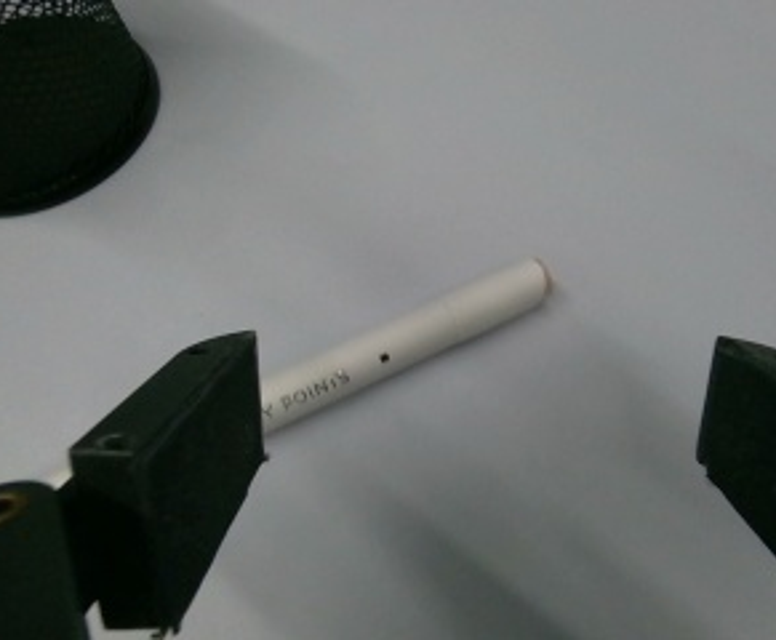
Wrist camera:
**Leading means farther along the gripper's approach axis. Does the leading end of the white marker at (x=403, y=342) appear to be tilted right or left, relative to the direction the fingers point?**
right

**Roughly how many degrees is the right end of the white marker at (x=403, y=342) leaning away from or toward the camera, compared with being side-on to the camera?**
away by 7 degrees

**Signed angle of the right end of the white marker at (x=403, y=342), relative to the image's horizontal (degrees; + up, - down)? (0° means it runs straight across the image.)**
25

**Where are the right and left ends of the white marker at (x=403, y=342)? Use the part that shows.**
(x=548, y=274) and (x=255, y=412)

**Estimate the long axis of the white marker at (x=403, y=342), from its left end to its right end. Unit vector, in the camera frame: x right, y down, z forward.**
x=0.90, y=-0.42, z=0.11

